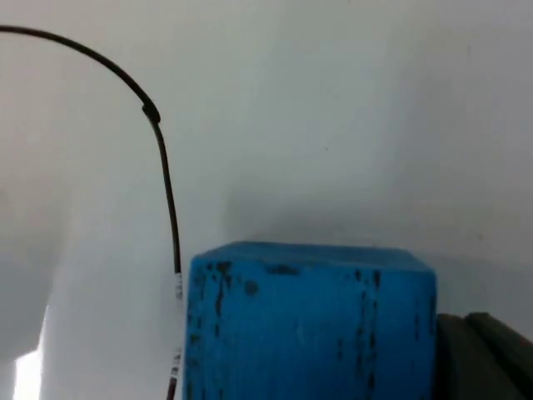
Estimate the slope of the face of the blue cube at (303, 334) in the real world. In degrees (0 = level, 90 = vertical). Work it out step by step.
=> Normal (right, down, forward): x=-0.15, y=-0.12, z=-0.98
Up: x=-0.14, y=-0.06, z=-0.99
Result: 3 degrees
